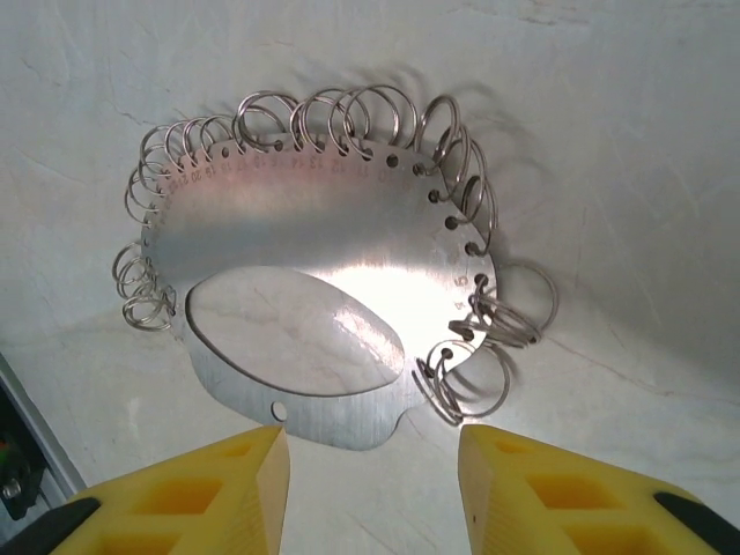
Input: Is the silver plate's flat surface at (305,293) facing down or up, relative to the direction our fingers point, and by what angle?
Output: up by 19°
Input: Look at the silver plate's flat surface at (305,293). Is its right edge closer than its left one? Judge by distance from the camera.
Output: yes
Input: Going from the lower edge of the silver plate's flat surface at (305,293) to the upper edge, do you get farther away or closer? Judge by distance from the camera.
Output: closer
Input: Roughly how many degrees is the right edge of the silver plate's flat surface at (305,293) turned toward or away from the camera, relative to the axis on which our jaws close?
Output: toward by 32°
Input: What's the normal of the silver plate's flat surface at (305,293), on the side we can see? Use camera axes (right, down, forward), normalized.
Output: (-0.52, 0.11, -0.84)
